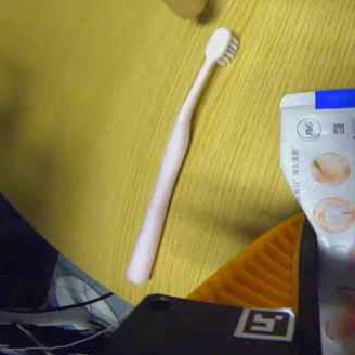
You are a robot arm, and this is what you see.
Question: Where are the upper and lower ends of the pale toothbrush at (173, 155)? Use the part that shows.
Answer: (226, 28) and (138, 285)

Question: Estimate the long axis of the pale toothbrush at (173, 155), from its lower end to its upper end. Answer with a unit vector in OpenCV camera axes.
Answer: [0.30, -0.94, -0.18]

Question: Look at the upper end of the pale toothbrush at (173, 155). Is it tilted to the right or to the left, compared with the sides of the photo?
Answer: to the right

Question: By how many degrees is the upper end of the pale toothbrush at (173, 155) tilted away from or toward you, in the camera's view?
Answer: 8 degrees toward me

